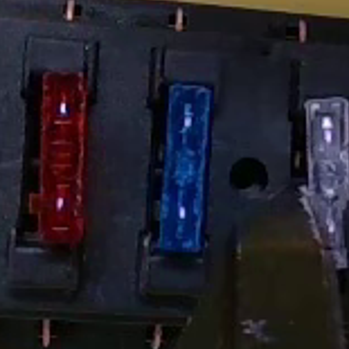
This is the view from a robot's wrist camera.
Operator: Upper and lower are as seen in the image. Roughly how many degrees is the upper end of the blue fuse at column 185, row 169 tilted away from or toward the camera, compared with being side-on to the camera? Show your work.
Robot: Ends: upper column 191, row 85; lower column 179, row 253
Axis, lower to upper (right, down, forward): x=0.07, y=-0.99, z=0.09
Result: away from the camera by 6°
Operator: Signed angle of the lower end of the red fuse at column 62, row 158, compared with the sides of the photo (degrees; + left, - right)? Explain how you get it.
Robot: Ends: lower column 58, row 244; upper column 65, row 74
Result: 3
